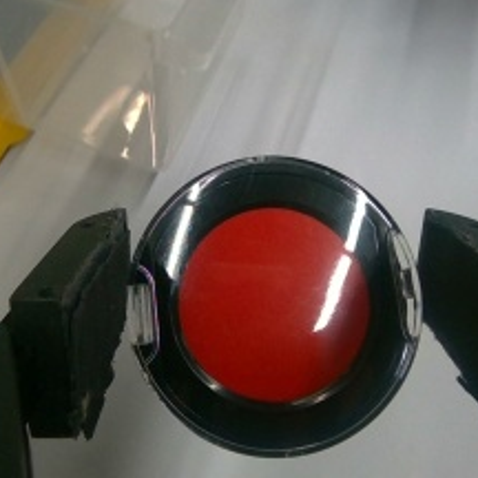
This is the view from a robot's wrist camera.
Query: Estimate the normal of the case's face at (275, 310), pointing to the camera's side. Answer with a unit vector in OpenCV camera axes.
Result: (0.04, -0.17, -0.99)
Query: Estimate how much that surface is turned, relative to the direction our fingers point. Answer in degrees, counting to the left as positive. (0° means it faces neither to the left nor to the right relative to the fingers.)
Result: -1
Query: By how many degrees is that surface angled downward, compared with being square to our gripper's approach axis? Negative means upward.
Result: -30
